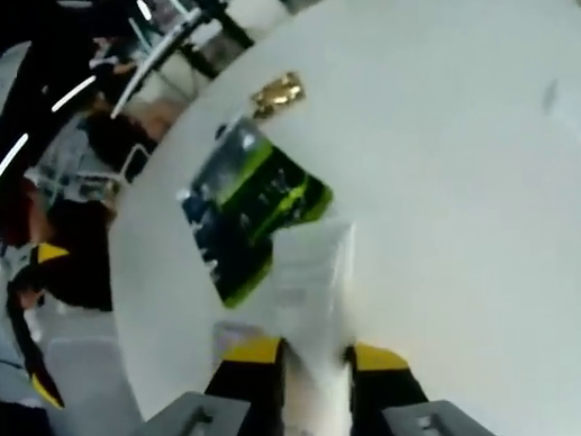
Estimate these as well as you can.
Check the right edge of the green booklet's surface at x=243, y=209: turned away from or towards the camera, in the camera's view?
Towards
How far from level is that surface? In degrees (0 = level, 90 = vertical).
1°
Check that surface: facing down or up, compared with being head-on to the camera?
Up
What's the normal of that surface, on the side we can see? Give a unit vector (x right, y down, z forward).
[-0.53, -0.32, -0.78]
